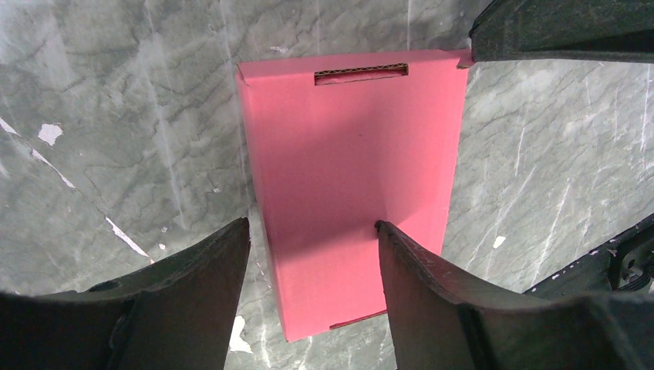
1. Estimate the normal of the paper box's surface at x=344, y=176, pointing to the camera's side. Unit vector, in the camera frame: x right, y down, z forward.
(0.30, 0.44, -0.85)
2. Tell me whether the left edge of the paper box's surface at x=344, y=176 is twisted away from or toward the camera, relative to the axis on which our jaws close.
toward the camera
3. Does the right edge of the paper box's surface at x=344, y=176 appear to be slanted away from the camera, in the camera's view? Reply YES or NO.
YES
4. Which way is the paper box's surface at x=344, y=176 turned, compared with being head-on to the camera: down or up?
down
